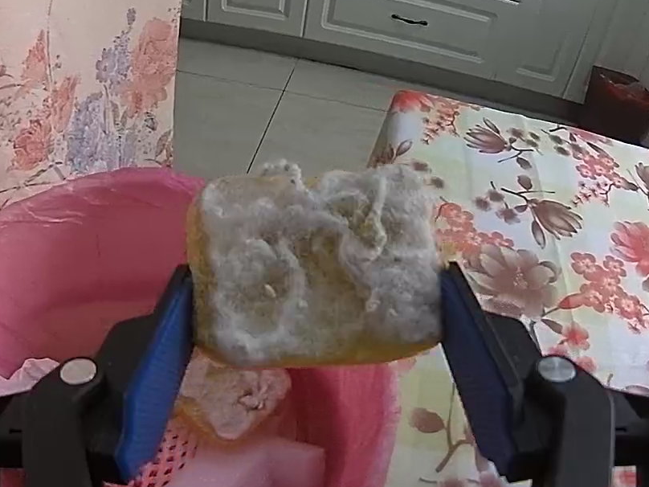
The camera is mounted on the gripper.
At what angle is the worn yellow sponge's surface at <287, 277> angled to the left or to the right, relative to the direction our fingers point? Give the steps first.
Normal (right, down, forward): x=0.07, y=-0.18, z=-0.98
Fingers: x=-0.02, y=-0.43, z=0.90
Result: 3° right.
